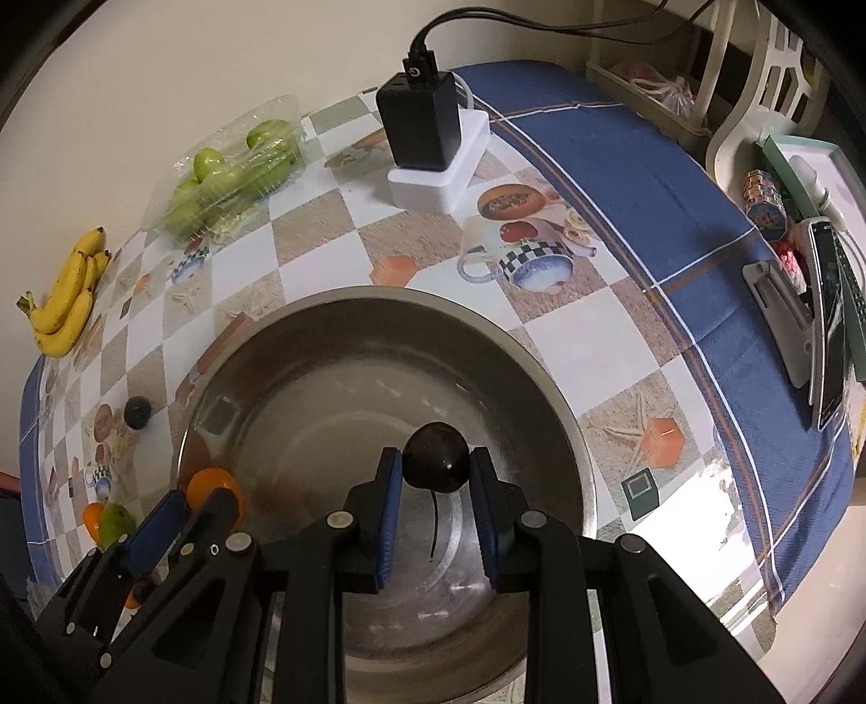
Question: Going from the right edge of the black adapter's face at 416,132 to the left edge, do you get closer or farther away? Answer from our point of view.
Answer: Farther away

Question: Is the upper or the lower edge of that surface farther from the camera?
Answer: The lower edge

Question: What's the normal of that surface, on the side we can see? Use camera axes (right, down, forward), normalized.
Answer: [-0.26, 0.92, -0.30]

